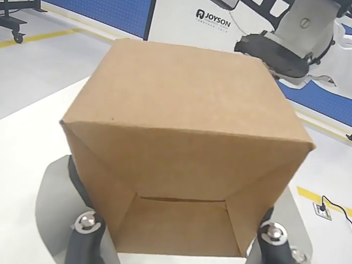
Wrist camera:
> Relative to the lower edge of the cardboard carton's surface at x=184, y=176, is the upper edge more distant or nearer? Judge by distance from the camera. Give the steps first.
Normal (right, down, forward): x=-0.05, y=0.60, z=-0.80
Result: nearer
